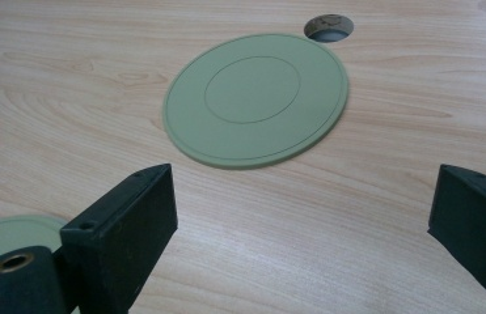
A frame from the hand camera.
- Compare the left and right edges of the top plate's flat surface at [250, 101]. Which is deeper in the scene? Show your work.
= Normal (right, down, forward): x=-0.27, y=-0.55, z=-0.79
Result: The left edge.
